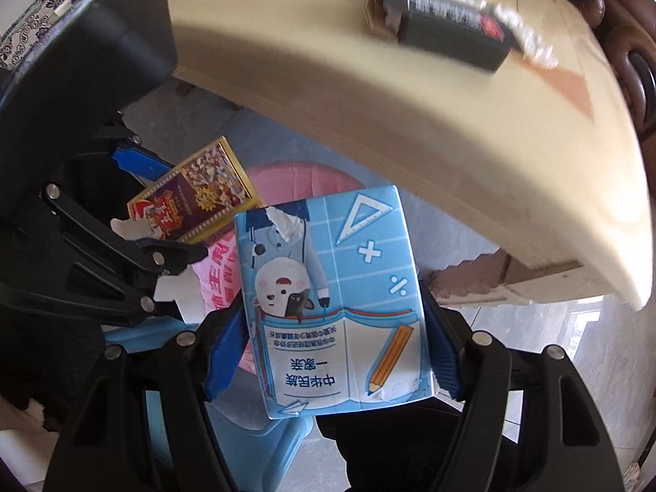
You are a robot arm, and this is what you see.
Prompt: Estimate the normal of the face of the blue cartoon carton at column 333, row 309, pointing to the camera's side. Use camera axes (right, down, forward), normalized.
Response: [-0.07, -0.13, -0.99]

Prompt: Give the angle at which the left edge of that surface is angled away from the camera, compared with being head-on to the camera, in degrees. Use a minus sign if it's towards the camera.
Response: 3

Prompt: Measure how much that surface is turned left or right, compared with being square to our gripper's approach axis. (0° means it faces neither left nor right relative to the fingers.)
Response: Left by 3°.

